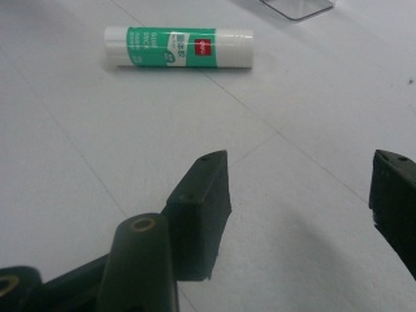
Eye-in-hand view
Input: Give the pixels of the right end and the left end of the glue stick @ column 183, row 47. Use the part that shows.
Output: column 252, row 49 and column 105, row 45
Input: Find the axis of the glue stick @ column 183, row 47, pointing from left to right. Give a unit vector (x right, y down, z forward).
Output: [0.99, -0.01, -0.13]
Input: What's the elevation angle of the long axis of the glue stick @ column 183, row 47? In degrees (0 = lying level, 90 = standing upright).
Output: 0°
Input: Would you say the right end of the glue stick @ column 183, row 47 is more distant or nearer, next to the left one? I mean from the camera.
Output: Nearer
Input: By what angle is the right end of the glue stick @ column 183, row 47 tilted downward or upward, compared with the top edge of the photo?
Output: Downward by 2°
